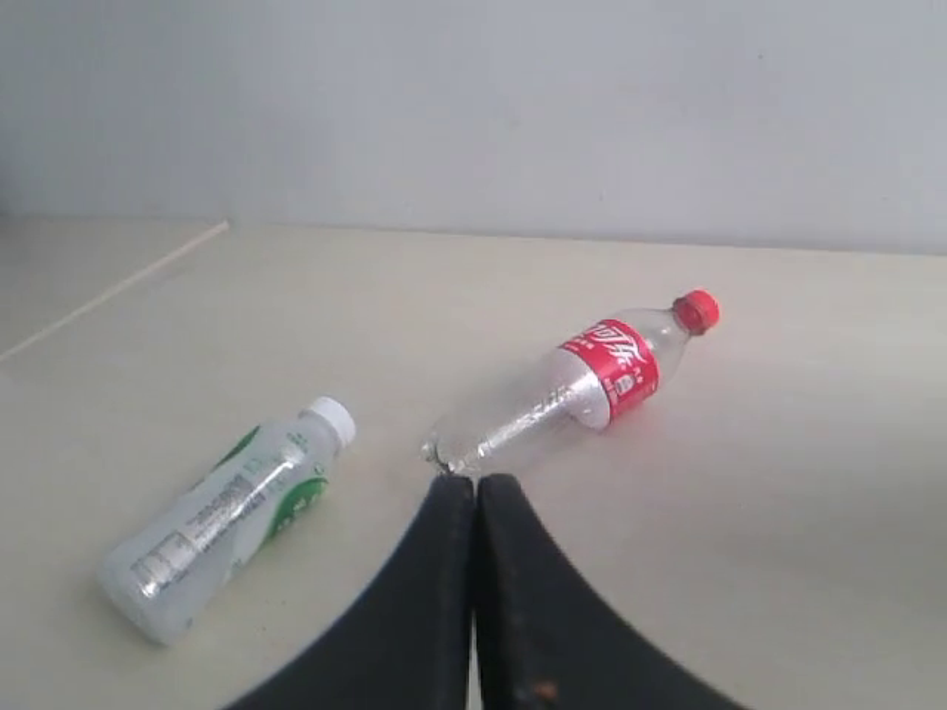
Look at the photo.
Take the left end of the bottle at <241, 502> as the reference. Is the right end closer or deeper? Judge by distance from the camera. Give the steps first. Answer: Ends: right <343, 406>; left <125, 614>
Axis, left to right (right, down, forward): x=0.55, y=-0.58, z=0.60
Result: Deeper
